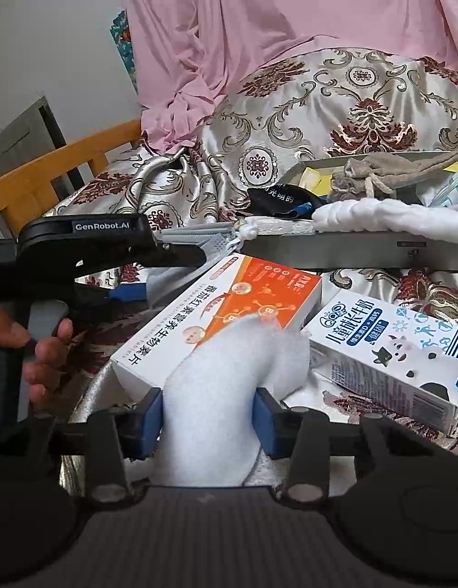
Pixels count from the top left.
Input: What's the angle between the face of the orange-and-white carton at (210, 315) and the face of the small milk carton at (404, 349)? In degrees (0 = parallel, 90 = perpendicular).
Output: 16 deg
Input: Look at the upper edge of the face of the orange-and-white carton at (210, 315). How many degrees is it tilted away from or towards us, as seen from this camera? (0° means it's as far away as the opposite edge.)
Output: Away by 48 deg
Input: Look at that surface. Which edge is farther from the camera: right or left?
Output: Left
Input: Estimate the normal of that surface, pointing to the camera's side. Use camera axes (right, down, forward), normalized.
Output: (-0.11, -0.78, -0.62)
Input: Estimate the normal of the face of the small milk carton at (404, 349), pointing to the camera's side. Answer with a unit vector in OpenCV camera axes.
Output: (-0.36, -0.78, -0.51)
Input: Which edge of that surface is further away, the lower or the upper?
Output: Upper
